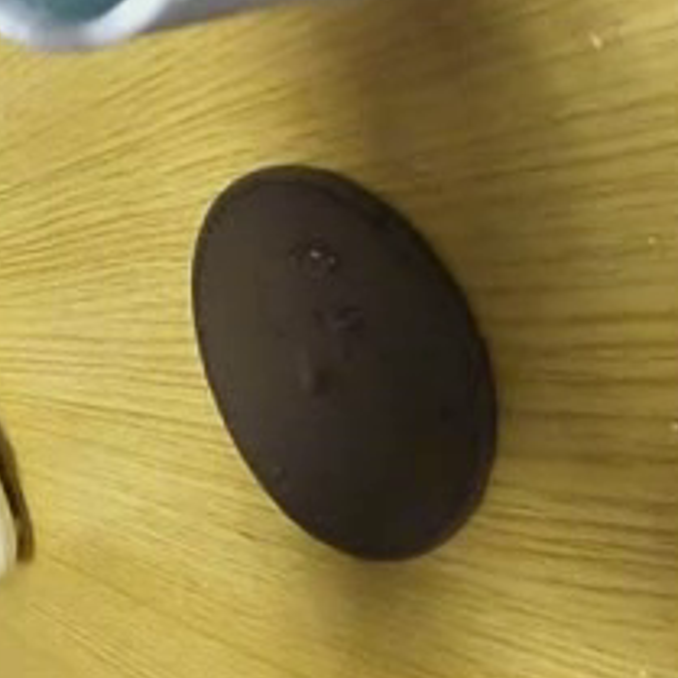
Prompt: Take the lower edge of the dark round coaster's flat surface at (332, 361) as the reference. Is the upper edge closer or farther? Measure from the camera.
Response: Closer

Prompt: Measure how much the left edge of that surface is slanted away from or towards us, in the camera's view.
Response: 48 degrees away from us

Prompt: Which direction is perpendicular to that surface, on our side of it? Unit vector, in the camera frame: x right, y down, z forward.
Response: (-0.71, 0.26, -0.65)

